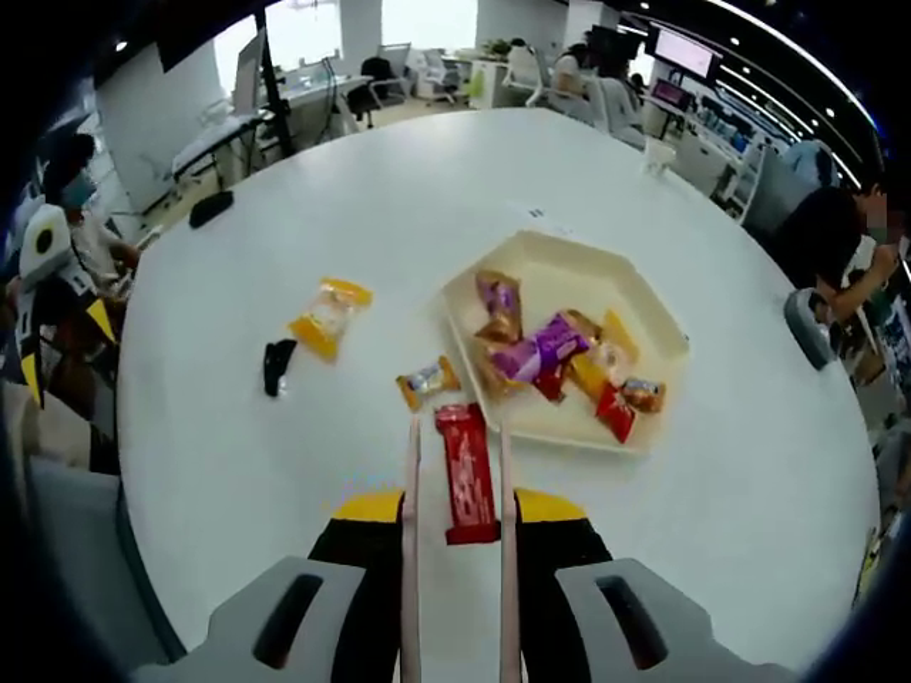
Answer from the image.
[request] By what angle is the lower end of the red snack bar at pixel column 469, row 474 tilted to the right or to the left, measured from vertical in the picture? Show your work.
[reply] Ends: lower column 477, row 544; upper column 460, row 404
Result: To the right by 7°.
